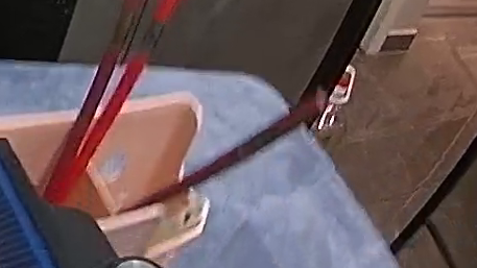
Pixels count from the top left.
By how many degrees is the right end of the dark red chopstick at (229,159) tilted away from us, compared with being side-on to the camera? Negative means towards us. -29
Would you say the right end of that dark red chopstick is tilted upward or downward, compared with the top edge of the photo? up
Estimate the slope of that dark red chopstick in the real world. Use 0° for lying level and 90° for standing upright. 62°
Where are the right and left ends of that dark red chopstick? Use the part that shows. (328,96) and (124,215)
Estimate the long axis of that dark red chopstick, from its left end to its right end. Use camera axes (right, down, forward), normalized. [0.78, -0.43, -0.45]
